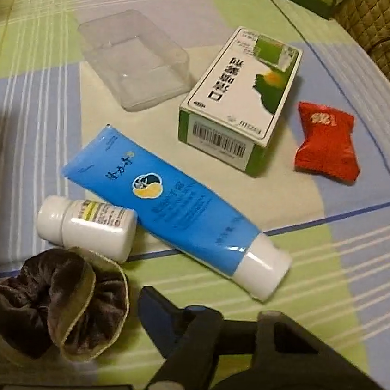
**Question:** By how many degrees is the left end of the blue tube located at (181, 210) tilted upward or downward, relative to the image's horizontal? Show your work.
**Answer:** Ends: left (79, 142); right (280, 281)
Result: Up by 35 deg.

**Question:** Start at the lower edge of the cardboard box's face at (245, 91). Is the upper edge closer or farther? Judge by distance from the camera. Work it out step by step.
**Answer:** Normal (right, down, forward): [0.12, -0.51, -0.85]
Result: Farther.

